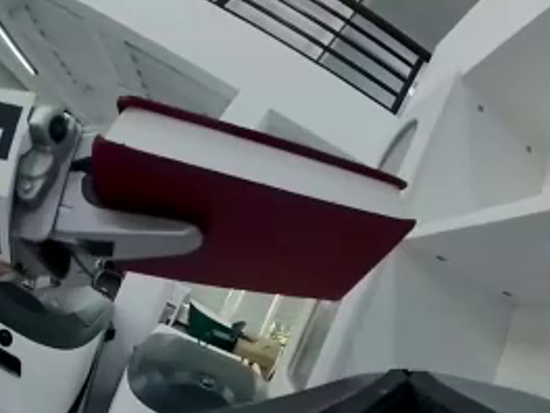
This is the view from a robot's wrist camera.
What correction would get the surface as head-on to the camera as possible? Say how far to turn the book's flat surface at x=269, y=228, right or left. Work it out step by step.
Normal (right, down, forward): (-0.08, 0.74, -0.67)
Result: Turn it right by 8 deg.

